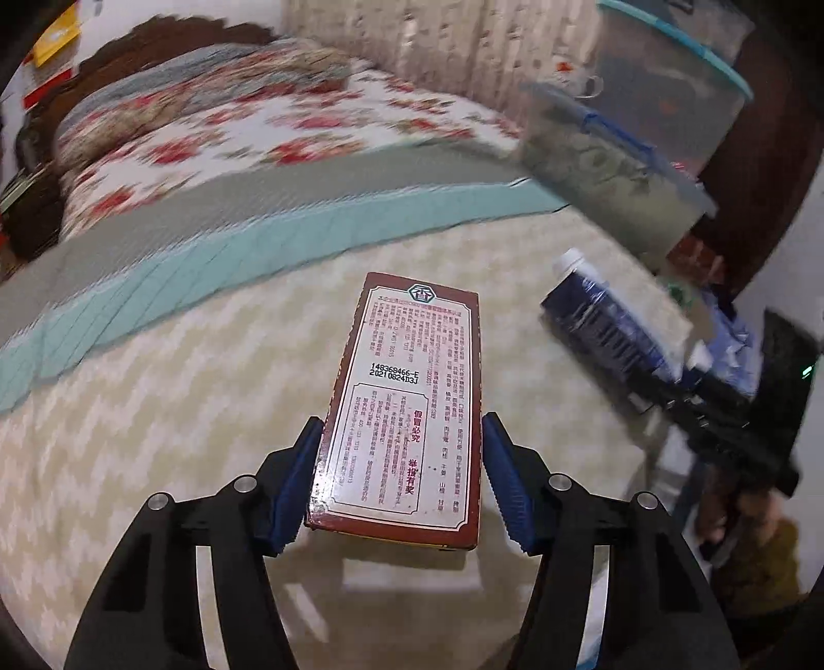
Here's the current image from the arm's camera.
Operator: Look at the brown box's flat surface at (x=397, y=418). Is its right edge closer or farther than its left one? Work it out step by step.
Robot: Normal (right, down, forward): [0.19, -0.59, -0.78]
Result: farther
